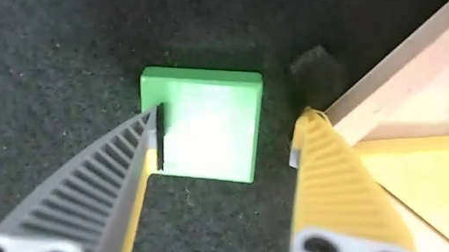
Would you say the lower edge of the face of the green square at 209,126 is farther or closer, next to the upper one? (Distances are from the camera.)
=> Farther
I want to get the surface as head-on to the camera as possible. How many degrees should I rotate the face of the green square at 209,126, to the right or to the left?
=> Turn it 1° left
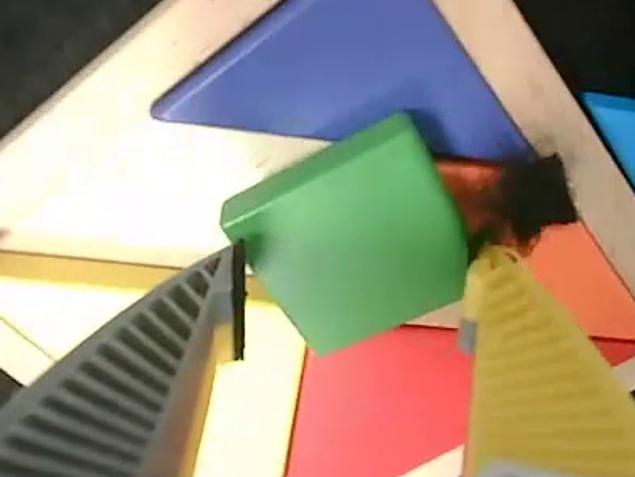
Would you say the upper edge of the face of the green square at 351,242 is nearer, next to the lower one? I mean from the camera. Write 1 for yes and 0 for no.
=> 1
